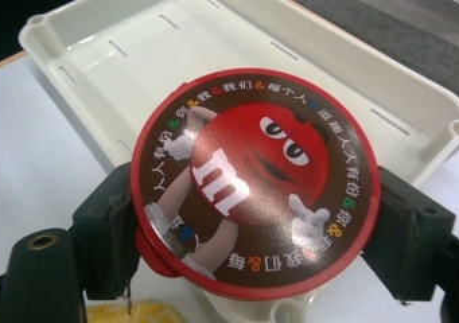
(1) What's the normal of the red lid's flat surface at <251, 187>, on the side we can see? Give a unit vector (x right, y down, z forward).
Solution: [0.04, -0.40, -0.92]
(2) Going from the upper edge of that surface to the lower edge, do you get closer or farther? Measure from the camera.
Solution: closer
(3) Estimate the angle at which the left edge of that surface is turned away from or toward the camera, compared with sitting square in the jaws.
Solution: toward the camera by 1°
